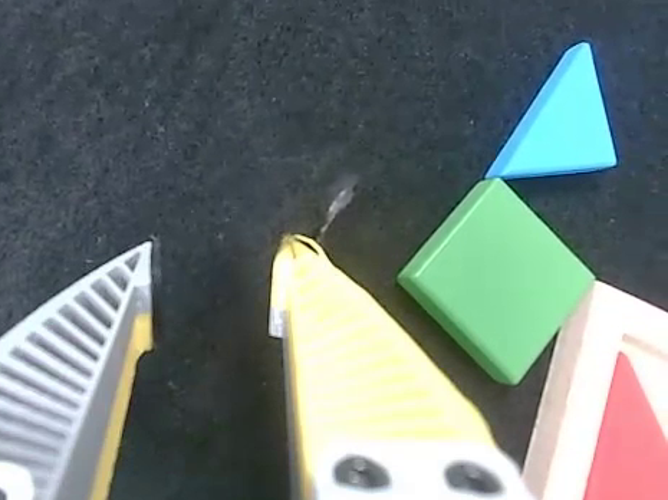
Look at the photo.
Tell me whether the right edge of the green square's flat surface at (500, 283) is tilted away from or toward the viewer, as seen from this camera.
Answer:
Away
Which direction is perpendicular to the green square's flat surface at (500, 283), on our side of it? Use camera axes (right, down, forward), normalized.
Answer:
(0.35, -0.06, -0.93)
